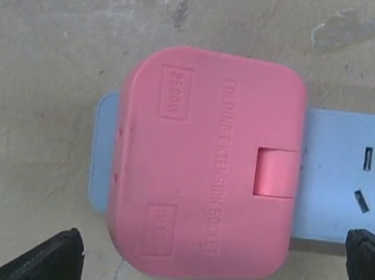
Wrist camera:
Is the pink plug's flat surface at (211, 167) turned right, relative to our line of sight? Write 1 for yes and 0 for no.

1

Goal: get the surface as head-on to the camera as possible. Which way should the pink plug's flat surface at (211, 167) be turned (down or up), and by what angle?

Turn it 4 degrees up

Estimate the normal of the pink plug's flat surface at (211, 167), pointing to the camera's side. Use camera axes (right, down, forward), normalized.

x=0.29, y=0.02, z=-0.96

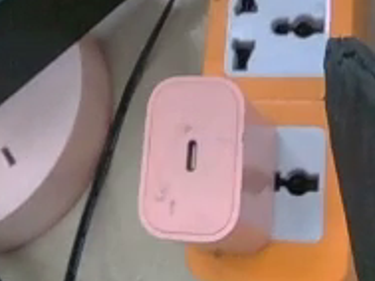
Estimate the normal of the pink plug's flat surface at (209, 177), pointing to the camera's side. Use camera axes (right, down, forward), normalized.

x=-0.29, y=-0.20, z=-0.94

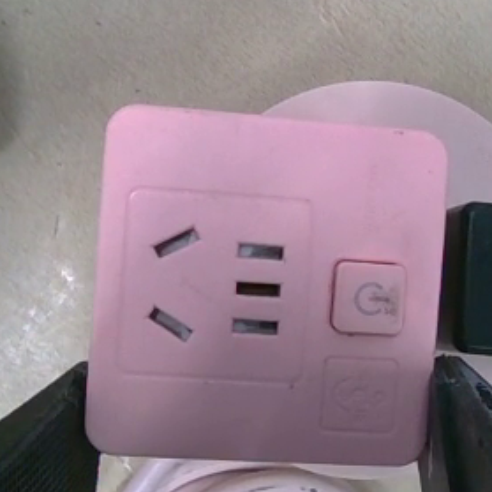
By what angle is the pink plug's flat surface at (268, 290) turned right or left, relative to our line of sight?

2 degrees right

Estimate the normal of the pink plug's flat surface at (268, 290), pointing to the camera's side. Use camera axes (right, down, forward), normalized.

x=0.01, y=0.06, z=-1.00

